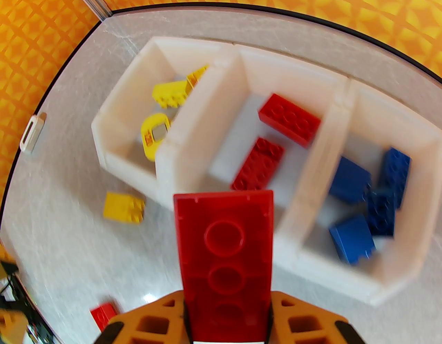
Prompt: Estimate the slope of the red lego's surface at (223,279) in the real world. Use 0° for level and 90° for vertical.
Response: 20°

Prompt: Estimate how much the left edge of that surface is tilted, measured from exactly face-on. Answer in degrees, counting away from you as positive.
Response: 2

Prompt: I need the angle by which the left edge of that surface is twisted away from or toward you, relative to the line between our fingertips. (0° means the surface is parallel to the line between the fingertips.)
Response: 1° away

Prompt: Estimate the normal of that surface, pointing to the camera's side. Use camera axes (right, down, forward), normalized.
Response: (-0.04, 0.00, -1.00)

